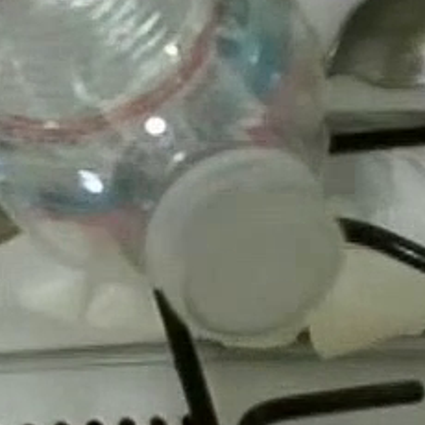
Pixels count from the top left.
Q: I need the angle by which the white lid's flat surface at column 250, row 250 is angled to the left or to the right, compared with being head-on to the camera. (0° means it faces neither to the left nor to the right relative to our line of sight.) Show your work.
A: Normal (right, down, forward): (0.25, 0.48, -0.84)
Result: 19 degrees right.
